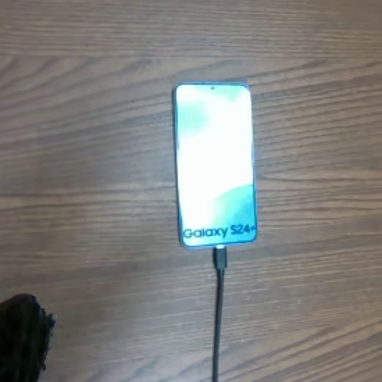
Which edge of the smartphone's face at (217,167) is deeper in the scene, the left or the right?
the right edge
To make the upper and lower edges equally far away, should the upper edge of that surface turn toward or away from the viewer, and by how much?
turn it toward the viewer by 4 degrees
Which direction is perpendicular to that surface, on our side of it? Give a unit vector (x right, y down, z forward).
x=0.12, y=-0.01, z=-0.99
